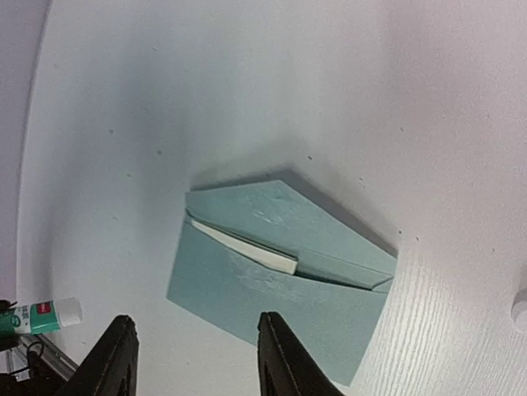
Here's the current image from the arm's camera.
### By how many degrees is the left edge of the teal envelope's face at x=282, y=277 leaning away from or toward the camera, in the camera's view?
24° away from the camera

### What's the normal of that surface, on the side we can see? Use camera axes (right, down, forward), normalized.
x=-0.44, y=0.00, z=-0.90

